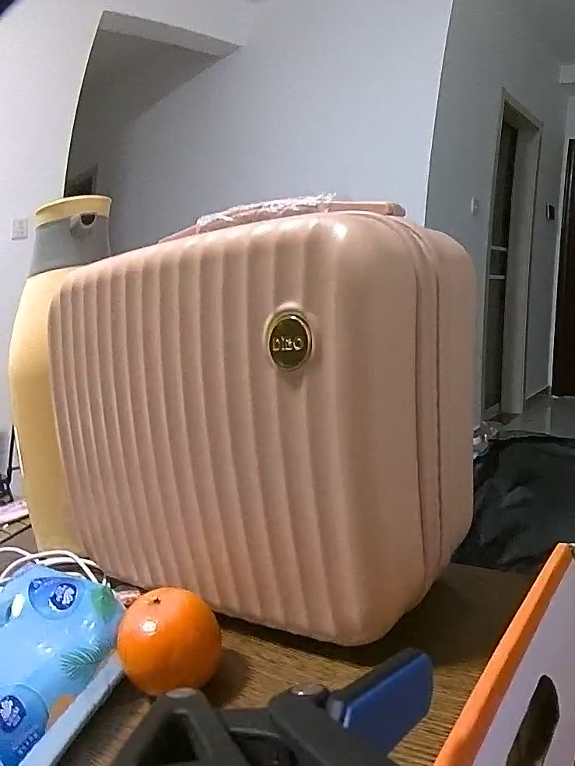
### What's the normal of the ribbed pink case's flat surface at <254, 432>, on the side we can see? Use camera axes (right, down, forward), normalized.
[-0.60, 0.17, -0.78]

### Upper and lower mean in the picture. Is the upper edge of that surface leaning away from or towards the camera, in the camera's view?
towards the camera

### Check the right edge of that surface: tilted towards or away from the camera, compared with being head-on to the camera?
towards the camera

